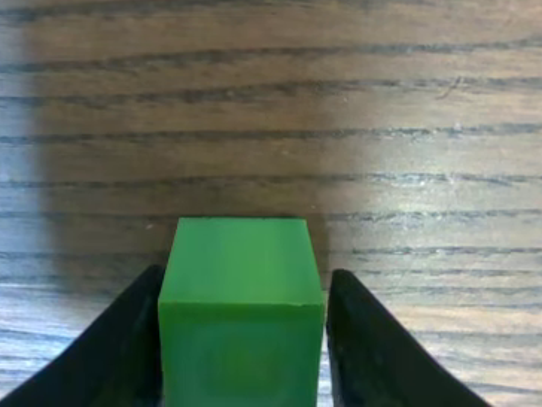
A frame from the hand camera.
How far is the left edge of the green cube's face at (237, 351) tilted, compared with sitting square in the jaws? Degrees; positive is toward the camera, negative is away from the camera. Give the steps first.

Normal (right, down, forward): [0.04, 0.40, -0.92]
Line between the fingertips: [1.00, 0.00, -0.03]
Result: 4

